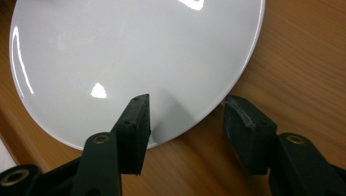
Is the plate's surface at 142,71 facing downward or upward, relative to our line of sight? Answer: Upward
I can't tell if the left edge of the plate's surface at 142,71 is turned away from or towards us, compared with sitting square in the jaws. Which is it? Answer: Away from us
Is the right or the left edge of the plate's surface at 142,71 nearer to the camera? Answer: The right edge
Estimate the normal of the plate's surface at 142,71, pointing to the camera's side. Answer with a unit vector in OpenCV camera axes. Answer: x=-0.31, y=-0.19, z=-0.93
